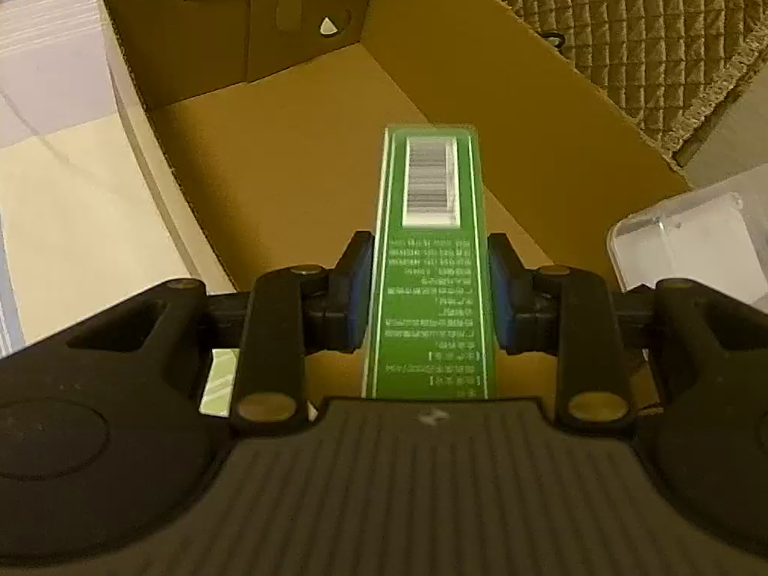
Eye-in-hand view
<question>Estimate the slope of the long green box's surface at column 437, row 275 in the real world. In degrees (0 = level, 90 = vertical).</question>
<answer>15°</answer>
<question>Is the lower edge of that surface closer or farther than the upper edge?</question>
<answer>closer</answer>
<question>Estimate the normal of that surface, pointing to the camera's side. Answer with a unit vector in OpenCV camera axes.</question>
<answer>[-0.07, -0.46, -0.89]</answer>
